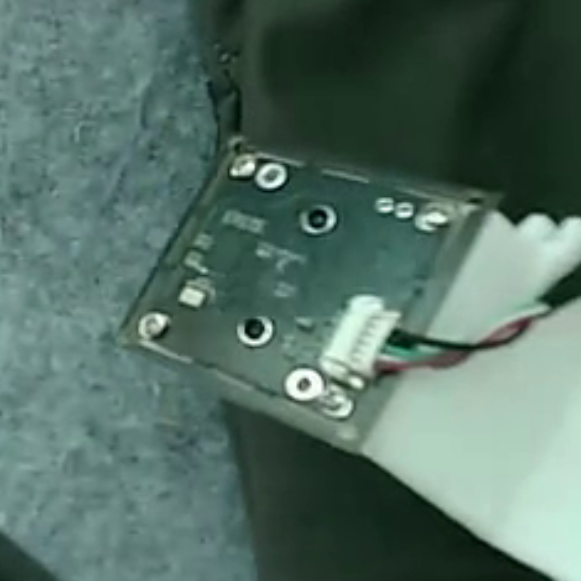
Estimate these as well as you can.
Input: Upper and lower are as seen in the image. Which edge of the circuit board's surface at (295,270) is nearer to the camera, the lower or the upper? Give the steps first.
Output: Normal (right, down, forward): x=-0.28, y=-0.38, z=-0.88
Result: Lower
